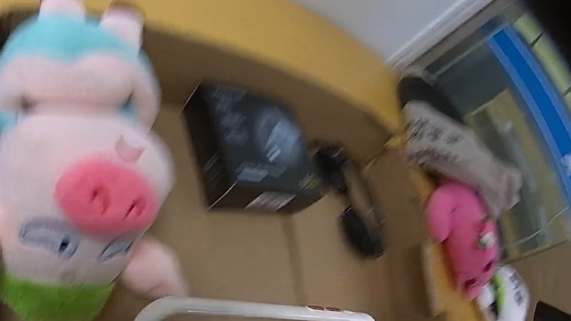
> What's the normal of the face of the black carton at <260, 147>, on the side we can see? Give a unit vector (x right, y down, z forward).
[0.65, -0.47, -0.60]
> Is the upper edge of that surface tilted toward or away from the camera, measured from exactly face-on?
away from the camera
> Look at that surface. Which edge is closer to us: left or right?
the left edge
